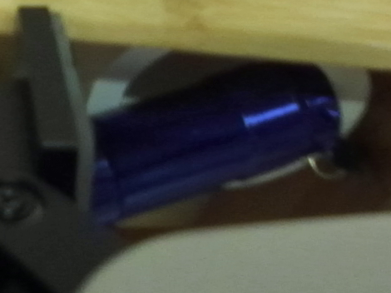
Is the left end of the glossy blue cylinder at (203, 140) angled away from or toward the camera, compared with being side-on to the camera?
Toward

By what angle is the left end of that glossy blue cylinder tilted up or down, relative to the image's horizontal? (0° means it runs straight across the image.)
Down by 20°

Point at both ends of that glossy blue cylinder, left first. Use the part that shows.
(81, 183) and (333, 93)

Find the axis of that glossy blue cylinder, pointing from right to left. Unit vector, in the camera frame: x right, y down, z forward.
[-0.89, 0.34, -0.30]

